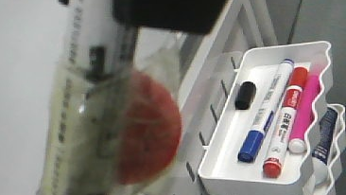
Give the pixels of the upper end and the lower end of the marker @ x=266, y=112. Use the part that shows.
x=289, y=59 and x=243, y=162
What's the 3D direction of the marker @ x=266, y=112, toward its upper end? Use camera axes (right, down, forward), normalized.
x=0.36, y=-0.62, z=0.70
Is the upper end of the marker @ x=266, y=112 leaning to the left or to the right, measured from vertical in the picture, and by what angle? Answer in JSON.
{"direction": "right", "degrees": 24}
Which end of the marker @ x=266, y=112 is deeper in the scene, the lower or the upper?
Upper.
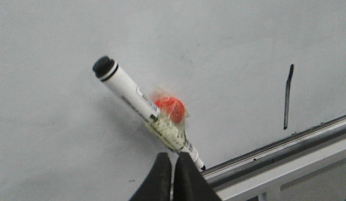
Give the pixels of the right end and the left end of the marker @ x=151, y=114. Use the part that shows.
x=205, y=168 and x=97, y=60
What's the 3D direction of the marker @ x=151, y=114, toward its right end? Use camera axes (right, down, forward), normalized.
x=0.53, y=0.61, z=0.59
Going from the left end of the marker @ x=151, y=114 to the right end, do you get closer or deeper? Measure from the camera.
Deeper.
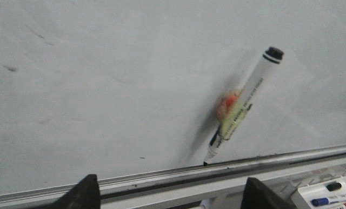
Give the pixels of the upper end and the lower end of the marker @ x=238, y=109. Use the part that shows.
x=277, y=48 and x=203, y=165
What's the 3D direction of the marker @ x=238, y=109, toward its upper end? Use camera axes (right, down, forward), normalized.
x=0.39, y=-0.82, z=-0.43
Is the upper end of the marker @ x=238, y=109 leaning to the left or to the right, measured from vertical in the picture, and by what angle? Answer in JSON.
{"direction": "right", "degrees": 32}
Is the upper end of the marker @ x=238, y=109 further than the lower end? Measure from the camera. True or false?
False.
